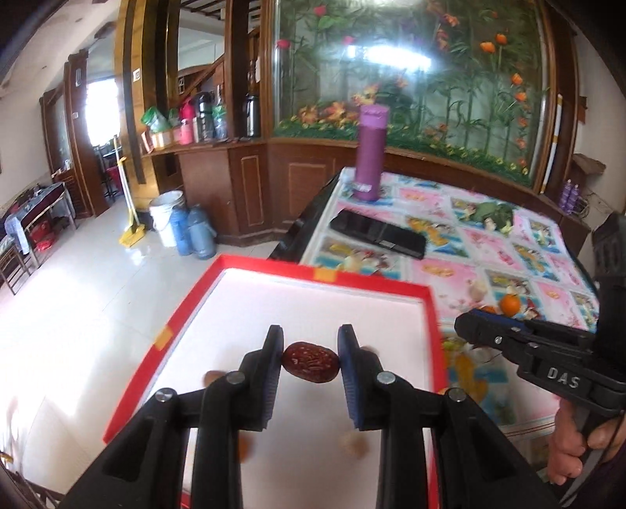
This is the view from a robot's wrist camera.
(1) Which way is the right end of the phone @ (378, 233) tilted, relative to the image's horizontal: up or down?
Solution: down
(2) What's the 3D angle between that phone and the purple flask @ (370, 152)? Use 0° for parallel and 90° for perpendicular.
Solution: 87 degrees
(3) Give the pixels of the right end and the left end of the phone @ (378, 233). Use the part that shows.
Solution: (425, 250) and (331, 217)
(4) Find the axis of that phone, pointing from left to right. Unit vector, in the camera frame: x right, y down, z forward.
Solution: x=0.89, y=0.33, z=-0.32
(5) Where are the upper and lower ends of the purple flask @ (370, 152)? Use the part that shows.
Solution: (374, 104) and (365, 200)
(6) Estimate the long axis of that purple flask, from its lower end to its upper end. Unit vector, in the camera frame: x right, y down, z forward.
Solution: x=0.01, y=-0.80, z=-0.60
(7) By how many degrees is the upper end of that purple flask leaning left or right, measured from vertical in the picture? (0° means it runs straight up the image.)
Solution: 5 degrees right
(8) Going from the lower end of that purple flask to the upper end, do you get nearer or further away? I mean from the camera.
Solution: nearer
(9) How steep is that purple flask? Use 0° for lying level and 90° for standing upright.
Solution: 88 degrees
